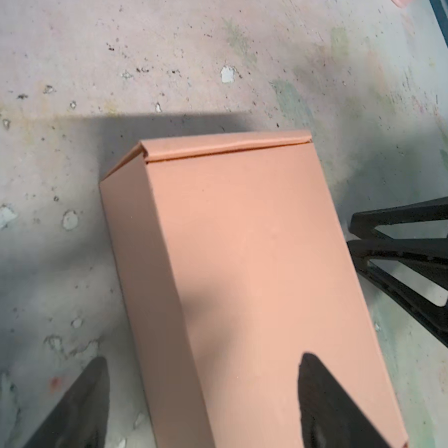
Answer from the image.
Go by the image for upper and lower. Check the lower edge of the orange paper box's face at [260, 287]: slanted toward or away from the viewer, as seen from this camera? toward the viewer
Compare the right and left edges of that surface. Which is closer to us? the left edge
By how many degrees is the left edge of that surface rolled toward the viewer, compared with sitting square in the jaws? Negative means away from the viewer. 35
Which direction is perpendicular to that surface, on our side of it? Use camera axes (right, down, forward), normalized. [0.63, -0.27, -0.73]
